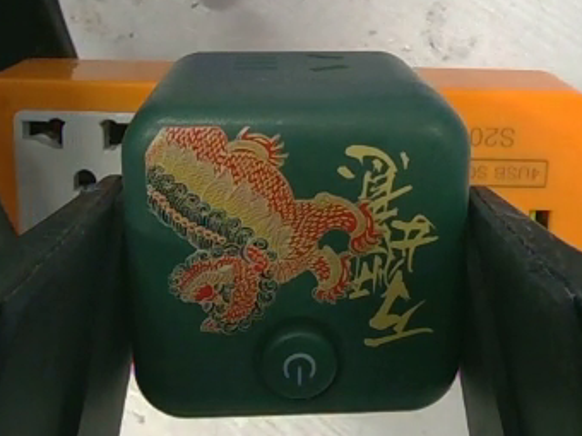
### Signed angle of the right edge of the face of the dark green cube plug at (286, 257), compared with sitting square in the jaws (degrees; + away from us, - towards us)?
2

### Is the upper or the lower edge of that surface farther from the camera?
lower

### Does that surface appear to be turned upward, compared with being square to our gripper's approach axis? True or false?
true

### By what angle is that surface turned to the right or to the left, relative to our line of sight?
1 deg right

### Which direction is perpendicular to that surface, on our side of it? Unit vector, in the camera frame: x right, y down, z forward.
[0.02, 0.30, -0.95]

